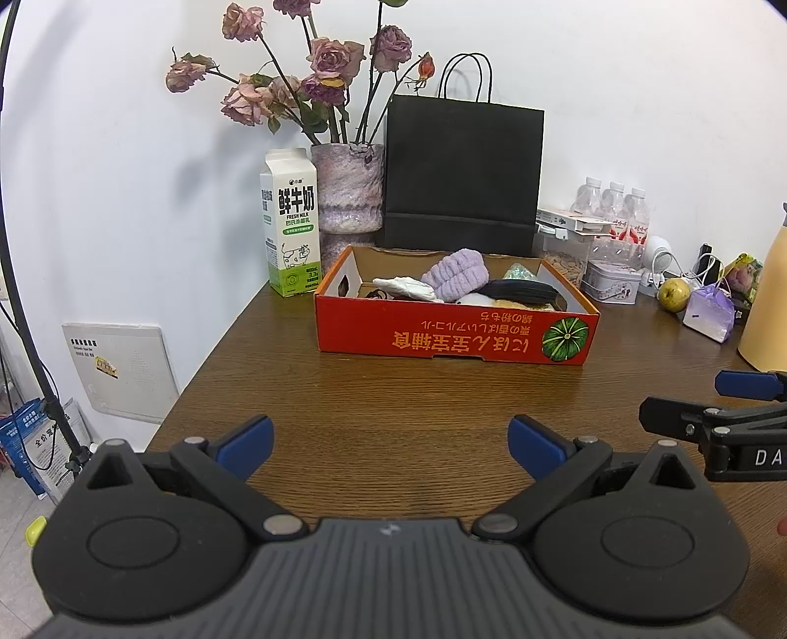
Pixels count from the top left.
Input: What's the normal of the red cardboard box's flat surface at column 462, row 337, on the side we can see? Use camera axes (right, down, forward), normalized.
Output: (-0.06, 0.47, -0.88)
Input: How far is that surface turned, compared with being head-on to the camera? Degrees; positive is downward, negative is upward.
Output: 31
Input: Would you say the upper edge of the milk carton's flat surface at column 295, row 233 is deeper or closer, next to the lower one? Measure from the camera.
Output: closer
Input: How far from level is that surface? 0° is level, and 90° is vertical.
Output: 89°
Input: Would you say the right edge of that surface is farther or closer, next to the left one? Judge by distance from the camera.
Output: farther
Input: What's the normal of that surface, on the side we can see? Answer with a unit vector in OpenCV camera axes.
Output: (0.58, 0.35, -0.73)
